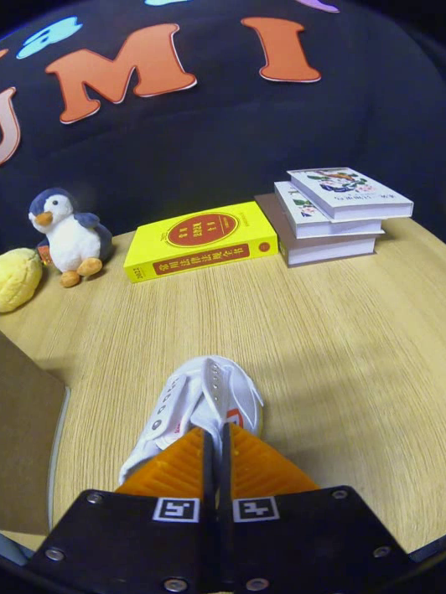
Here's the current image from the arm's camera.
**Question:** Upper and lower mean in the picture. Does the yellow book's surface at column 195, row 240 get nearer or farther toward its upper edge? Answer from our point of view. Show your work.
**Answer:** Normal (right, down, forward): [-0.16, -0.72, -0.68]
Result: Farther.

